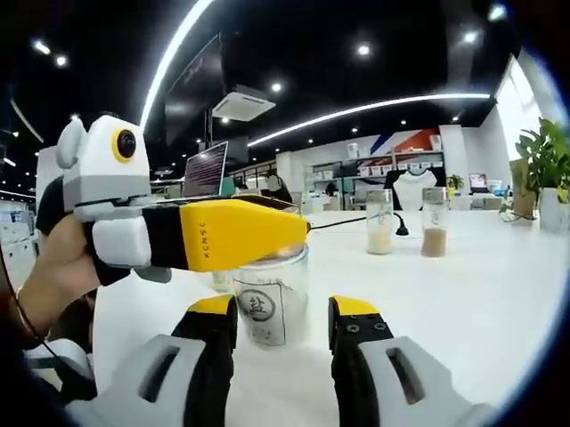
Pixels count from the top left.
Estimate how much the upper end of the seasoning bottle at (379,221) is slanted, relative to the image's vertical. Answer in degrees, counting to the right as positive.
1

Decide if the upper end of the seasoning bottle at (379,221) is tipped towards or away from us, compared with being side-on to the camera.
Towards us

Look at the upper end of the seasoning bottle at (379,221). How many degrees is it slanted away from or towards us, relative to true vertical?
1° away from us

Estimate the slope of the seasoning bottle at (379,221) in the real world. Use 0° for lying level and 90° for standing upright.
88°

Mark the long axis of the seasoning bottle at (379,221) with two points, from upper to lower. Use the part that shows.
(379,189) and (378,254)

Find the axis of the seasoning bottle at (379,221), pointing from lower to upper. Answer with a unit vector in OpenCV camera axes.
(-0.04, -1.00, -0.09)

